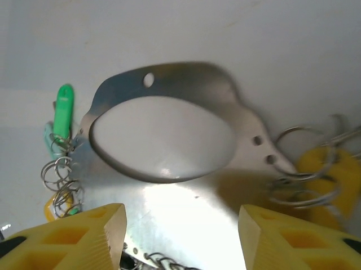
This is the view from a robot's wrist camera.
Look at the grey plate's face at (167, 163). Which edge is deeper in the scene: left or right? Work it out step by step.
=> Normal (right, down, forward): (-0.56, 0.05, -0.83)
Result: left
